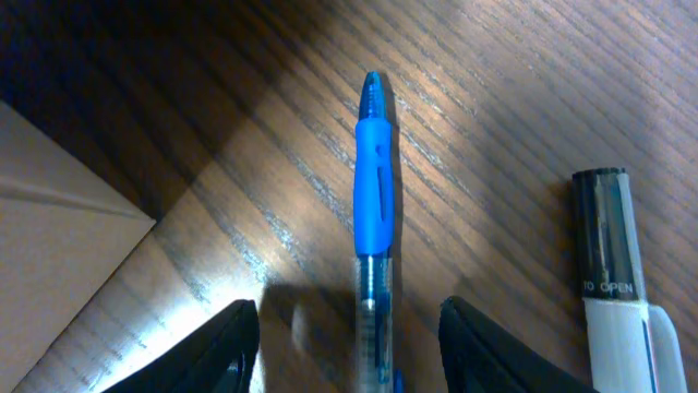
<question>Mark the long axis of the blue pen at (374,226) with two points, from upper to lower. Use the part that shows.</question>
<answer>(374,72) and (373,391)</answer>
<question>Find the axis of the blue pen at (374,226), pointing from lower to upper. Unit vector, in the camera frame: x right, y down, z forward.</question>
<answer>x=0.01, y=-0.99, z=0.14</answer>
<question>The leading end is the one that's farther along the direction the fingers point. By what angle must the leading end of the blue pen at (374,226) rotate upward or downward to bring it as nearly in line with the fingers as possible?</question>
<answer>turn it down by 57 deg</answer>
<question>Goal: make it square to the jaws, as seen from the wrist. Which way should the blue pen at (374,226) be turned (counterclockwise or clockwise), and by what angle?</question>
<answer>0 deg</answer>
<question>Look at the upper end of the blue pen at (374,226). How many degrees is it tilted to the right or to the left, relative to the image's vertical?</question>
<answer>0 deg</answer>
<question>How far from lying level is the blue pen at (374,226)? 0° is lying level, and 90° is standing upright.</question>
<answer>1 deg</answer>
